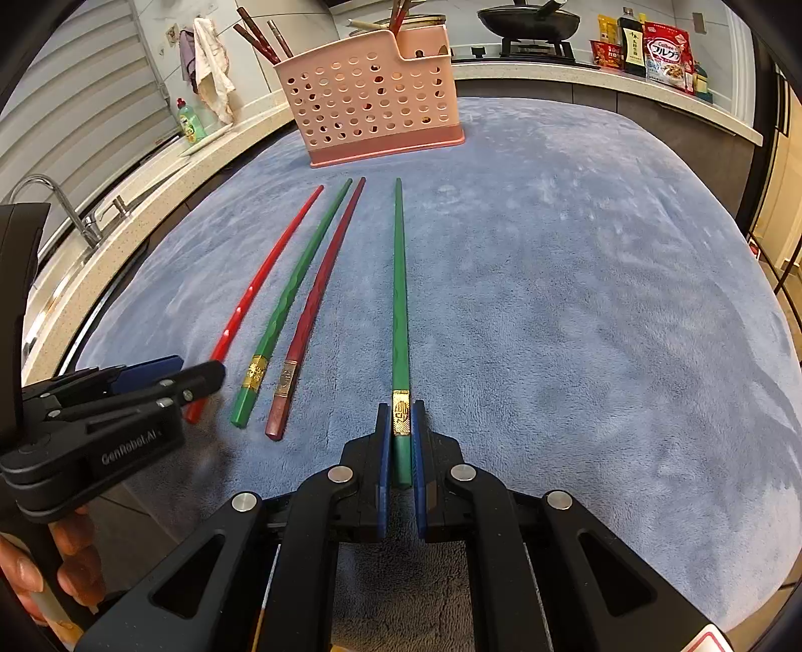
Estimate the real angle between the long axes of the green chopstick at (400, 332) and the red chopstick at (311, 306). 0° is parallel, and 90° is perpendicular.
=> 6°
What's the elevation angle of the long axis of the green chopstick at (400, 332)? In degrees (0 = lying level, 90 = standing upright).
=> 1°
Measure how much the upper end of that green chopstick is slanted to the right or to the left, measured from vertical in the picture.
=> 1° left
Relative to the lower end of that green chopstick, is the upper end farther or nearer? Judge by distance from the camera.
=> farther
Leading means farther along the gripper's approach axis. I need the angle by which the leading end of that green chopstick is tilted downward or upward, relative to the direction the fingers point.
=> 38° up
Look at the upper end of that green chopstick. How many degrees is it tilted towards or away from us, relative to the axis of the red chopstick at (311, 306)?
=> 1° away
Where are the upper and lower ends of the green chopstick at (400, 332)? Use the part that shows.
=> (398, 178) and (402, 487)
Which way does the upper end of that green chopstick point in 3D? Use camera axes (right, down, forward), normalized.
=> (-0.01, -0.78, 0.63)
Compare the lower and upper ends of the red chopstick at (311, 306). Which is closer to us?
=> lower
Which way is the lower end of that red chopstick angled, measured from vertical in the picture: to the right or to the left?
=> left
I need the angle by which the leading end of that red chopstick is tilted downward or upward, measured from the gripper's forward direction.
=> 39° up
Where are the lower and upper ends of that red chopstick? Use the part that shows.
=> (271, 439) and (364, 177)
